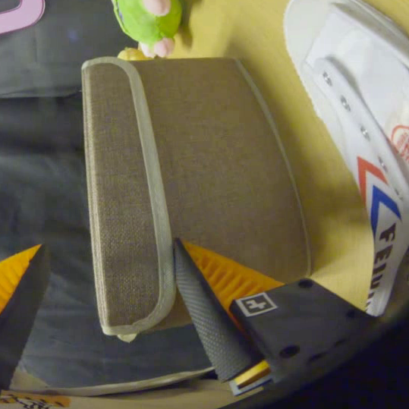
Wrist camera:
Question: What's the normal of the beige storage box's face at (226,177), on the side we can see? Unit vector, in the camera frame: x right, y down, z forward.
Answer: x=0.45, y=-0.20, z=-0.87

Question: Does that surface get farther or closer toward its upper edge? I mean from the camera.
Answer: Farther.

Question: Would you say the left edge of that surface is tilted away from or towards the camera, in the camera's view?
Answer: Towards.

